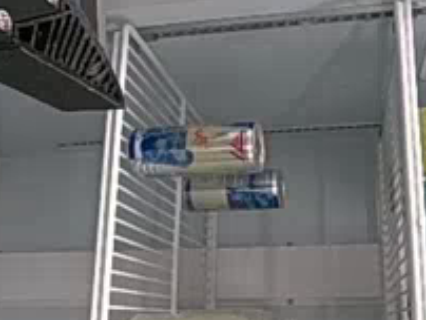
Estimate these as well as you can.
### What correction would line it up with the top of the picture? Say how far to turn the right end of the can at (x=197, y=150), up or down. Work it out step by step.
Ends: right (x=264, y=148); left (x=127, y=152)
Result: turn it down by 2 degrees

